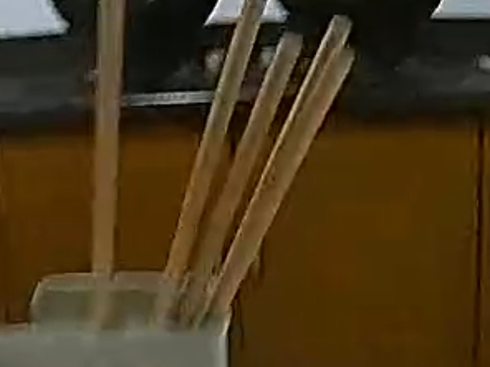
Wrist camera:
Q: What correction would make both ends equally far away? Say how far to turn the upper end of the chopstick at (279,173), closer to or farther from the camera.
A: Turn it 30 deg farther from the camera.
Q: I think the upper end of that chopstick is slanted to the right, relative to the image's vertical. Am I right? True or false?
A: True.
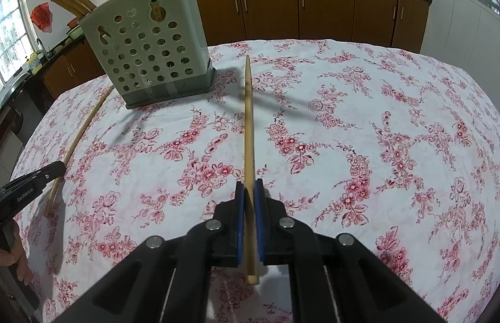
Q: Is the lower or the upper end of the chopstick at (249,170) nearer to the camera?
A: Lower.
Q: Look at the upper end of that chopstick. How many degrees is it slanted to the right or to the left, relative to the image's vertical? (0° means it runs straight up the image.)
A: 1 deg left.
